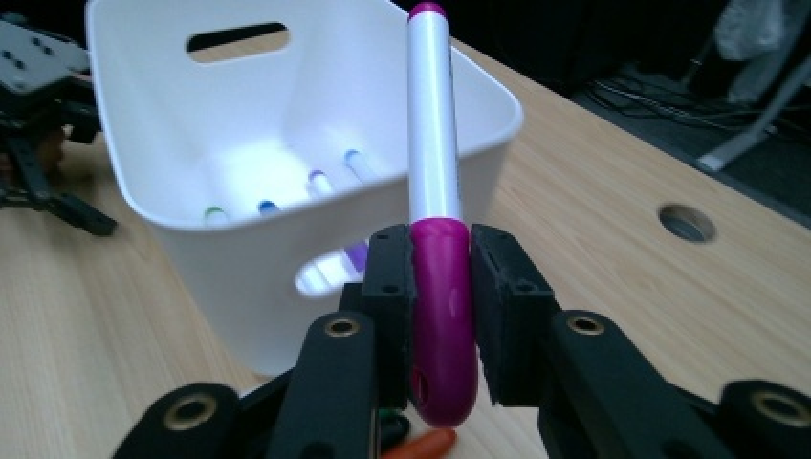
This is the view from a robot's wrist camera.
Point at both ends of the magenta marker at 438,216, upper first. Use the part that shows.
424,2 and 451,425
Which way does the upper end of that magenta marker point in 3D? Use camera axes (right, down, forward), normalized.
x=-0.02, y=-0.89, z=0.46
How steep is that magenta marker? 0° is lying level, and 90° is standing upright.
15 deg.
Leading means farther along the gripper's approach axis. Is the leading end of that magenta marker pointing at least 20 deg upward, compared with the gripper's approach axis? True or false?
True.
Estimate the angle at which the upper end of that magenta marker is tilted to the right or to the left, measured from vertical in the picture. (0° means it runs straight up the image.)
Left by 4 deg.
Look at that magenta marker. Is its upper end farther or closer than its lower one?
Farther.
